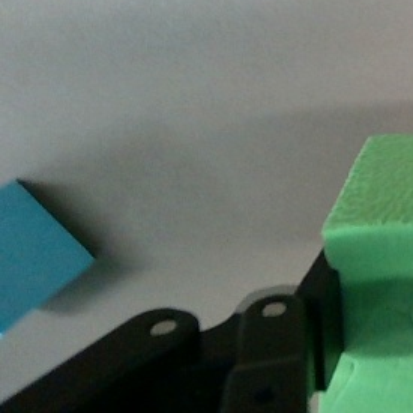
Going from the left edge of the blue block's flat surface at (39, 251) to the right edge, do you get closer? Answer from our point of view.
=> no
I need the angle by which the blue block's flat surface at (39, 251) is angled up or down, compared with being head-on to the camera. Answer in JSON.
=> {"direction": "up", "degrees": 29}
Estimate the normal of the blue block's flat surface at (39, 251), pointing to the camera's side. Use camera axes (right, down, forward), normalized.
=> (0.60, -0.47, -0.65)
